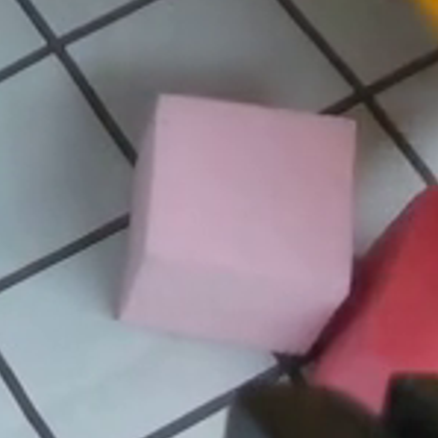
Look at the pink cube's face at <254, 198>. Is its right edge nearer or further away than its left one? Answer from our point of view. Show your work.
Normal (right, down, forward): (0.20, -0.38, -0.90)
Result: Further away.
